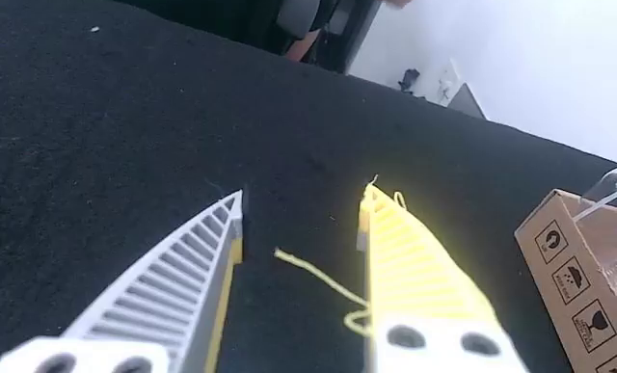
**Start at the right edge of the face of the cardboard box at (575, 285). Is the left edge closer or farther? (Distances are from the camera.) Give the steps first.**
Normal (right, down, forward): x=-0.96, y=-0.26, z=-0.13
Result: Farther

